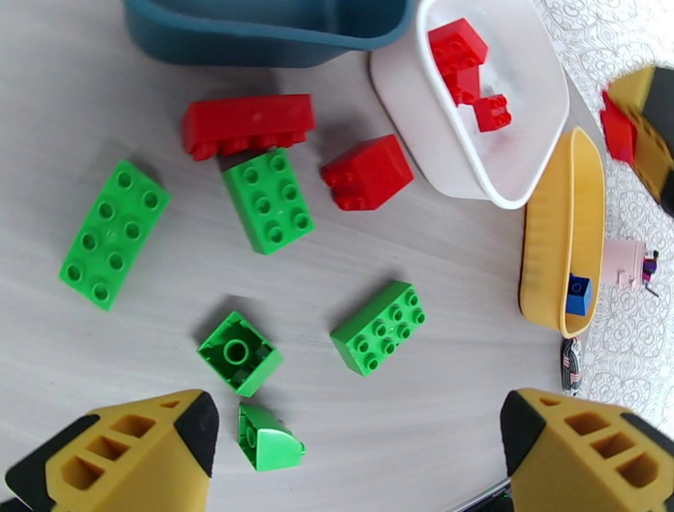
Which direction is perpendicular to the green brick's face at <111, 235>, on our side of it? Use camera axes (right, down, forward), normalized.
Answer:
[0.57, 0.07, -0.82]
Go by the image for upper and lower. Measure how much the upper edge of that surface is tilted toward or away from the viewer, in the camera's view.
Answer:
Toward by 1°
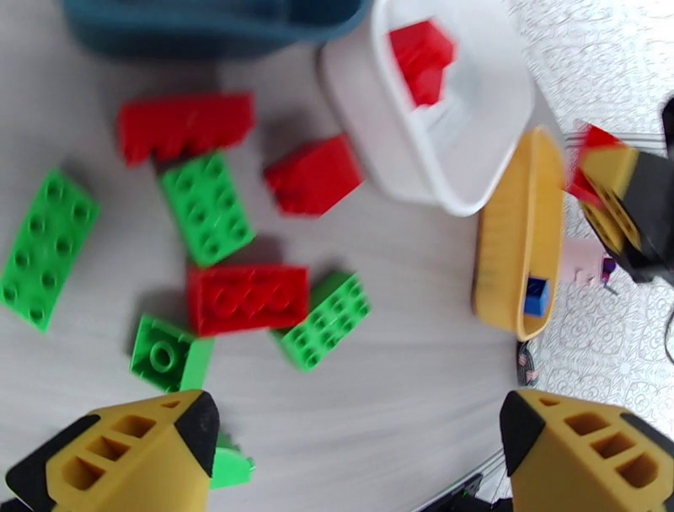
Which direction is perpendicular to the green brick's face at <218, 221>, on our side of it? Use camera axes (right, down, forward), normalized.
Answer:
[0.66, 0.11, -0.75]
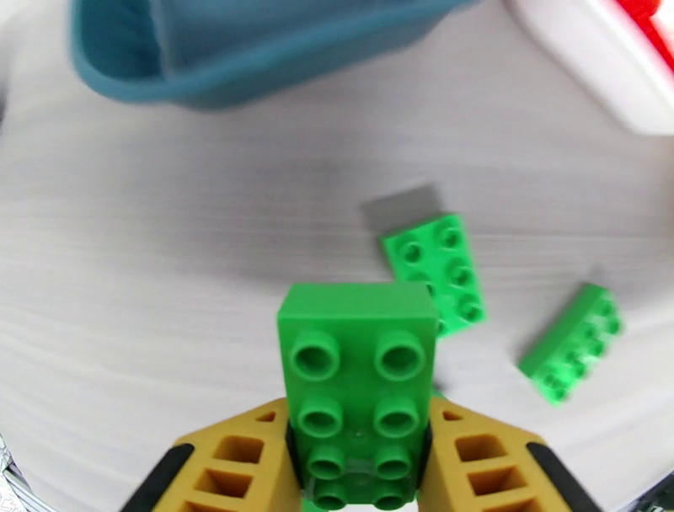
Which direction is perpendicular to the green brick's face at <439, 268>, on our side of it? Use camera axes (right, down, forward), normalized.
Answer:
[0.05, 0.11, -0.99]
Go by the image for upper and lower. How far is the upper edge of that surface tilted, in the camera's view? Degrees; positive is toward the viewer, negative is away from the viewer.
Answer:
9
